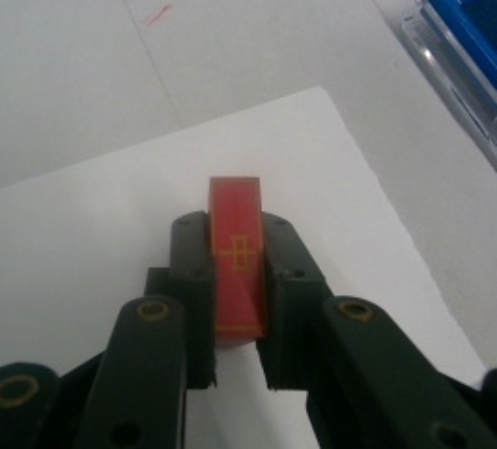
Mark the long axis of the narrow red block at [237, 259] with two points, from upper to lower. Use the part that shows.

[233, 175] and [241, 345]

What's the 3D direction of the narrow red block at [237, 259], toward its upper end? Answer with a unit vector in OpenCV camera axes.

(-0.05, -0.92, 0.38)

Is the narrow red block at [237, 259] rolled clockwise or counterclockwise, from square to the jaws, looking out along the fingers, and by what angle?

0 degrees

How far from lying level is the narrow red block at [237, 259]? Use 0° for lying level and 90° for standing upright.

3 degrees

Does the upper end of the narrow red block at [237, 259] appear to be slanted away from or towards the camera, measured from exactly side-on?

Away from the camera

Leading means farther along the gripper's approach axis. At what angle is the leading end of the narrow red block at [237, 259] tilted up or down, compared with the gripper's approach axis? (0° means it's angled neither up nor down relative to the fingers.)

50 degrees up

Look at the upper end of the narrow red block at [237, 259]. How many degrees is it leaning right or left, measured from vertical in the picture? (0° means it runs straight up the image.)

3 degrees left

